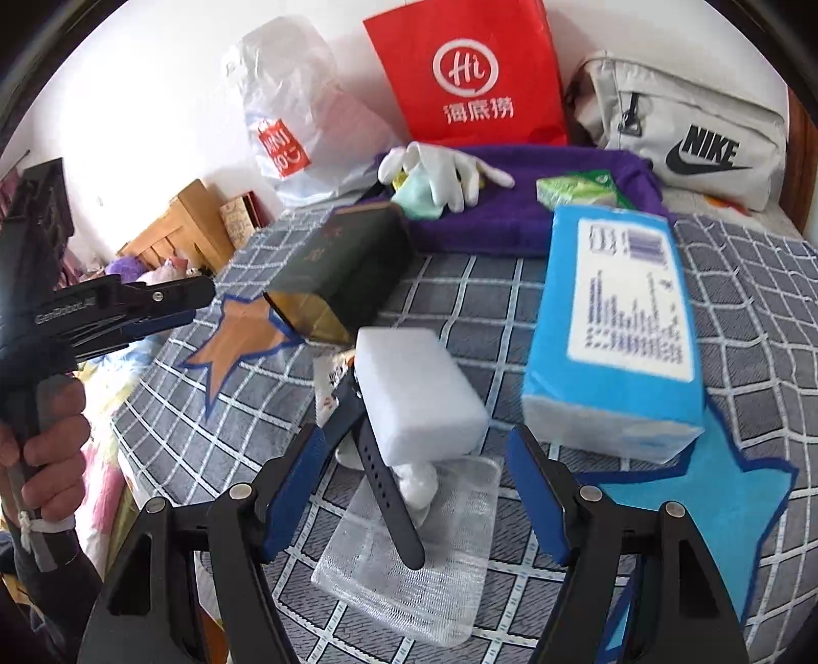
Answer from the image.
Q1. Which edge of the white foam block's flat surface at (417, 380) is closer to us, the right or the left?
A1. The left edge.

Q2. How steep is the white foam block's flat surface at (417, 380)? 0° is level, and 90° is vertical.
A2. 26°.

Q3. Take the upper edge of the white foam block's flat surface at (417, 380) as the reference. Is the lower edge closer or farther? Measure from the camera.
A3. Closer.

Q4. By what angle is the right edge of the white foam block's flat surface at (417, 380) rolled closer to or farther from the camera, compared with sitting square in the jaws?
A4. Farther from the camera by 5°.

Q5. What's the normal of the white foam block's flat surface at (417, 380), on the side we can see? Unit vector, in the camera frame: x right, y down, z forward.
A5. x=0.08, y=-0.82, z=-0.57

